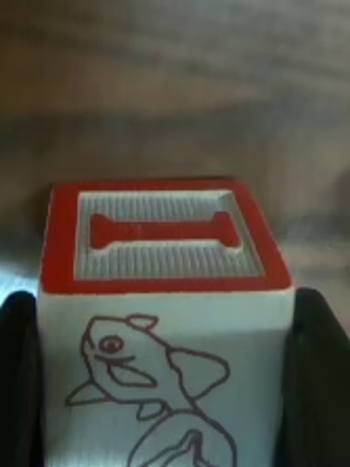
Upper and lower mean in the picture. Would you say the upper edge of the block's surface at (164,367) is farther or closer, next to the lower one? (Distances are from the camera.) closer
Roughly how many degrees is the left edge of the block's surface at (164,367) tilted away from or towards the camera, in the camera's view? 5 degrees towards the camera
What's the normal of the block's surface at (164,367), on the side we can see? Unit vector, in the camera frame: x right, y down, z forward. (0.09, 0.44, -0.90)
